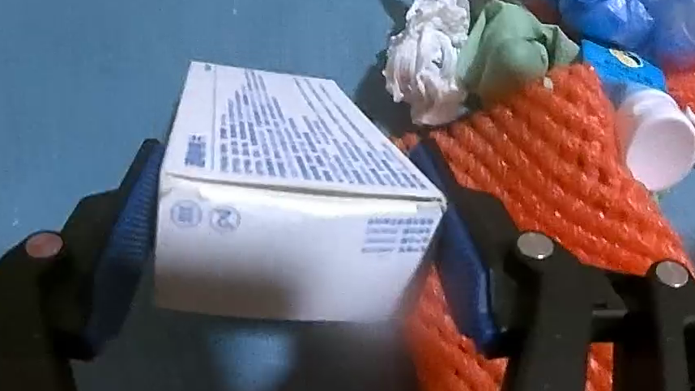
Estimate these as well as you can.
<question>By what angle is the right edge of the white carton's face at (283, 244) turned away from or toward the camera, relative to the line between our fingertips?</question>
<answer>away from the camera by 4 degrees</answer>
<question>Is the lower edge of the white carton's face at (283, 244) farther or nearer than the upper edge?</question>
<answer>farther</answer>
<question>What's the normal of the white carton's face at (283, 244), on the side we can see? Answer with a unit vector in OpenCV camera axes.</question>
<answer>x=0.18, y=0.44, z=-0.88</answer>
